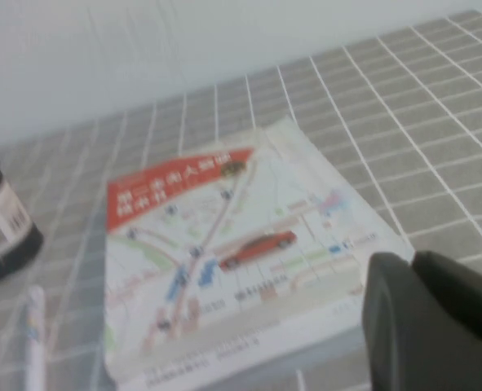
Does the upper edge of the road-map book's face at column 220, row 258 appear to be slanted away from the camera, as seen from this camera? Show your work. Normal (right, down, forward): [-0.28, -0.79, -0.54]
Result: Yes.
